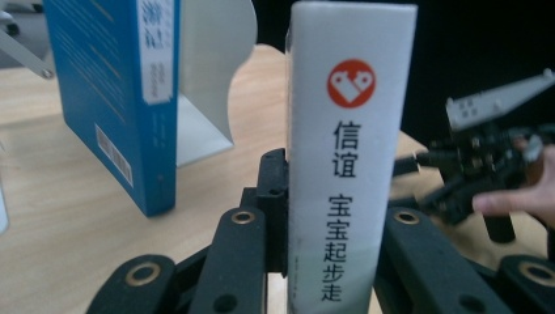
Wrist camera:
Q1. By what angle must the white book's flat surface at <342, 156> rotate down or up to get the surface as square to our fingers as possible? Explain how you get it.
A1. Normal (right, down, forward): [-0.04, 0.37, -0.93]
Fingers: [0.00, -0.30, 0.95]
Result: Turn it up by 4 degrees.

